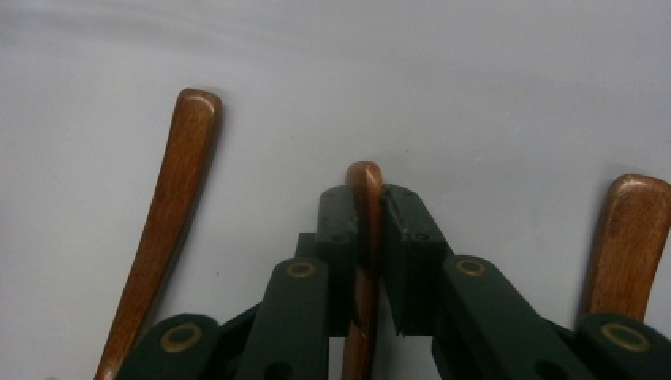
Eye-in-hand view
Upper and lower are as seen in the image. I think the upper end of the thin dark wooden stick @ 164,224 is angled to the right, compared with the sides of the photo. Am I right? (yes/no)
Yes
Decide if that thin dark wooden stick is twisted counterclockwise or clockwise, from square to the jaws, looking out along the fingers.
CW
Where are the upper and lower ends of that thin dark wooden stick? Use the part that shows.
209,93 and 111,379
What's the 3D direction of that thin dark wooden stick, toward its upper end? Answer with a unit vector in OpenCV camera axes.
[0.32, -0.95, 0.01]
